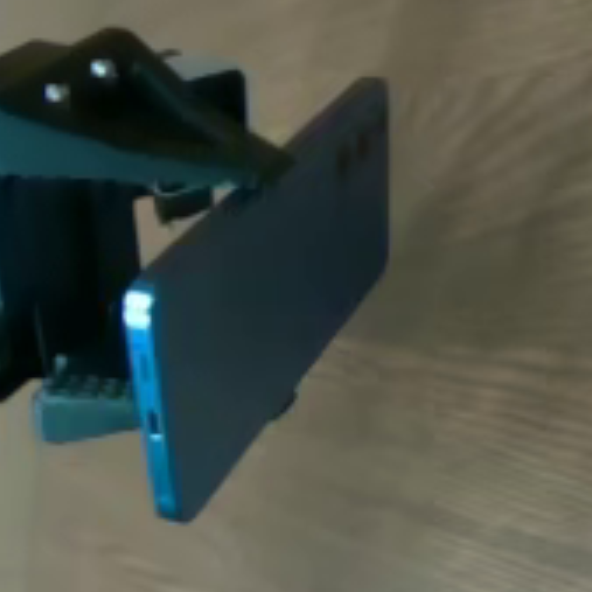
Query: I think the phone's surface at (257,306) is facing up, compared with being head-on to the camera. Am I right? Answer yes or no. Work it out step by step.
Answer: Normal (right, down, forward): (0.90, 0.18, -0.40)
Result: no
